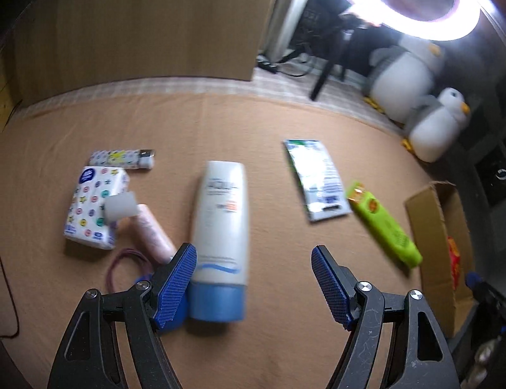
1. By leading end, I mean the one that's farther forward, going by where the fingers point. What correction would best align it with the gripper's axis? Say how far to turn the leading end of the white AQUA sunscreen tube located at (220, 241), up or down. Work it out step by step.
Ends: upper (224, 161); lower (219, 321)
Axis, lower to upper (right, down, forward): [-0.02, -0.88, 0.47]
Fingers: [-0.01, -0.27, 0.96]
Result: Turn it down by 47 degrees.
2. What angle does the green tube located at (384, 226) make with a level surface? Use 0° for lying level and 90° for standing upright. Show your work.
Ends: upper (349, 187); lower (416, 267)
Axis, lower to upper (right, down, forward): [-0.65, -0.70, 0.29]
Up: [0.22, -0.42, -0.88]
Result: 6 degrees.
